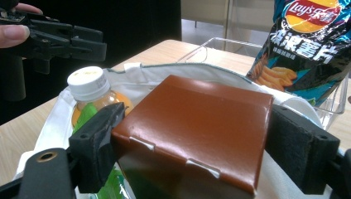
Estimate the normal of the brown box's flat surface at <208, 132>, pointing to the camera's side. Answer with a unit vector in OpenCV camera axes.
(-0.11, -0.77, -0.63)
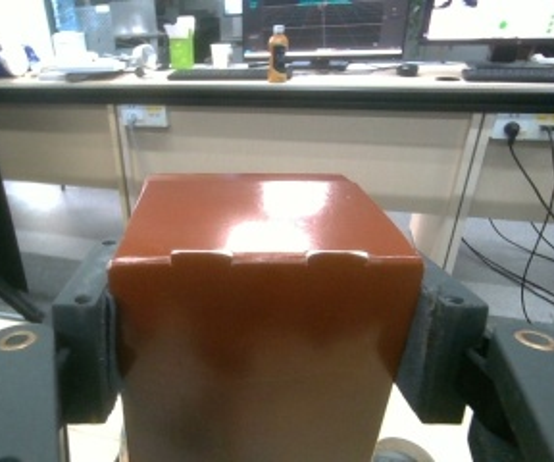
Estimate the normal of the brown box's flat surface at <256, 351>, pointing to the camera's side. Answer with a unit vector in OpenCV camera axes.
(0.17, 0.38, -0.91)
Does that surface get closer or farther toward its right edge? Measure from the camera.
Farther
